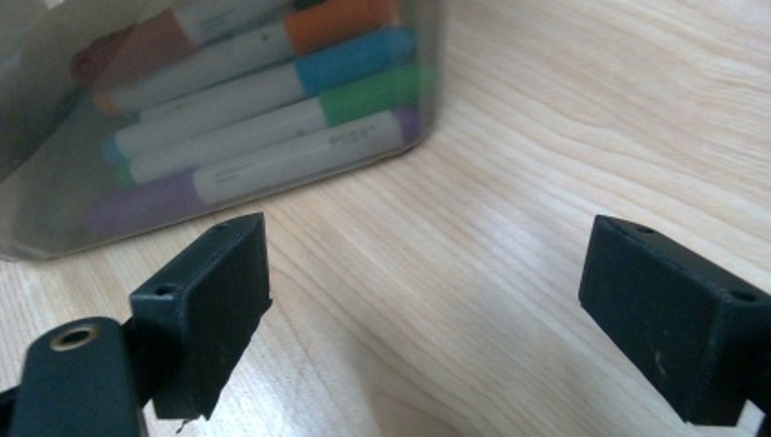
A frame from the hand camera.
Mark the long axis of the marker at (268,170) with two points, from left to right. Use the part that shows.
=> (86,230) and (420,120)
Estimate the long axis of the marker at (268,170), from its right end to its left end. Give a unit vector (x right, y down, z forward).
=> (-0.95, 0.30, 0.05)
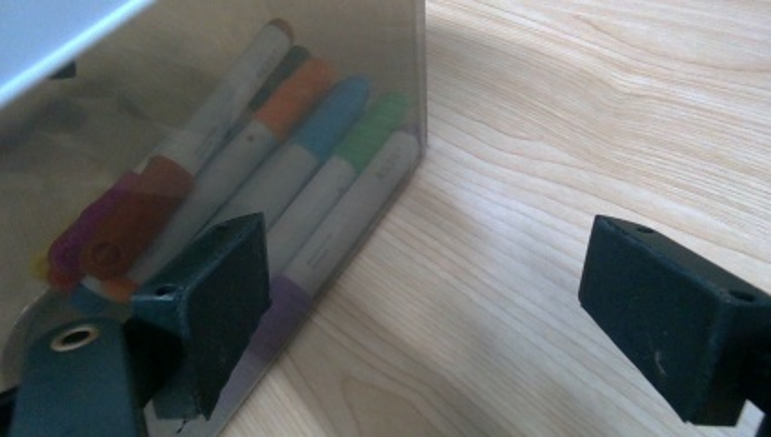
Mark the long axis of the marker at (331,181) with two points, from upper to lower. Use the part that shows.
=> (401,94) and (260,269)
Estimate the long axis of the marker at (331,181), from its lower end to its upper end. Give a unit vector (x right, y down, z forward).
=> (0.56, -0.78, 0.28)
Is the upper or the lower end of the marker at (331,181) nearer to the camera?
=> the lower end
